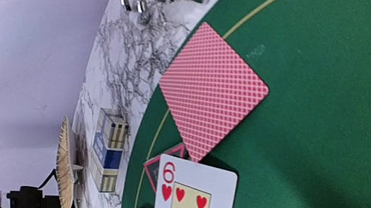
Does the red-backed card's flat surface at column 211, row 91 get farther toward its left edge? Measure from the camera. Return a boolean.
True
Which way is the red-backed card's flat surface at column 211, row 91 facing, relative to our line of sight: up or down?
Up
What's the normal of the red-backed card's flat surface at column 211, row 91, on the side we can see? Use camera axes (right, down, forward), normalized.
(-0.73, -0.30, -0.62)
